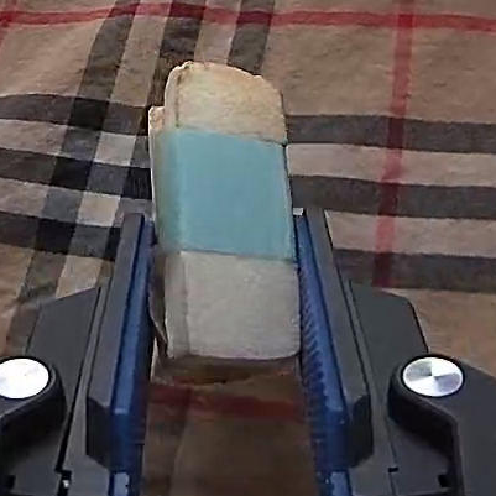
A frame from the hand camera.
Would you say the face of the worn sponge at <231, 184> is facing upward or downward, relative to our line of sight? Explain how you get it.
Normal (right, down, forward): [0.24, -0.33, -0.91]
Result: up
